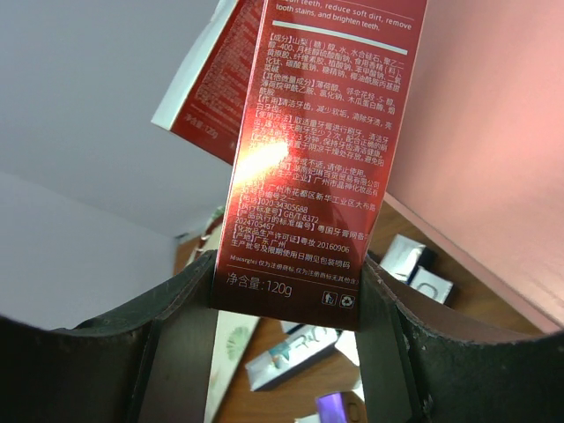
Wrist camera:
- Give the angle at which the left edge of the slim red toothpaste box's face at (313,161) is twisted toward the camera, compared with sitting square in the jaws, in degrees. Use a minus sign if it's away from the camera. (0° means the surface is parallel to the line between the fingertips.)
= 0
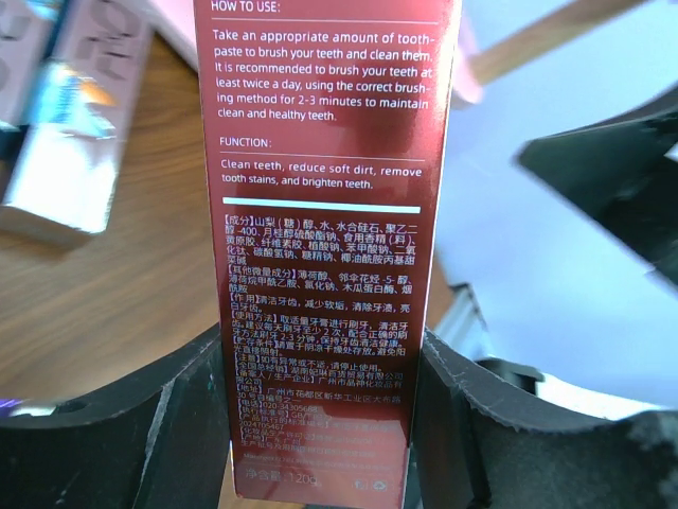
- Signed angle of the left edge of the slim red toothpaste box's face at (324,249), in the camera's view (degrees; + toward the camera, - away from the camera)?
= -7
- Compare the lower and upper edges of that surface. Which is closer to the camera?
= upper
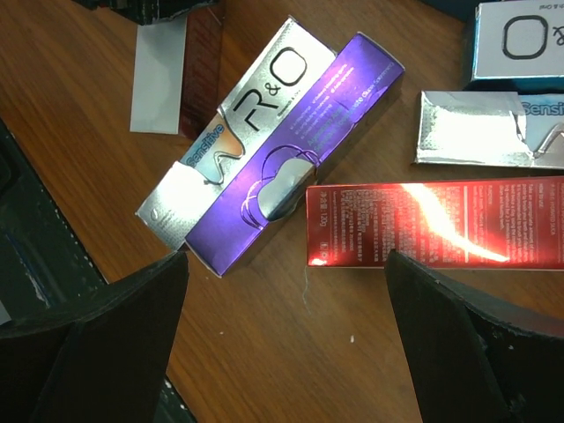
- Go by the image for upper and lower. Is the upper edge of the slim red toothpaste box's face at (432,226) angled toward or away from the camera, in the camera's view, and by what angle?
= toward by 2 degrees
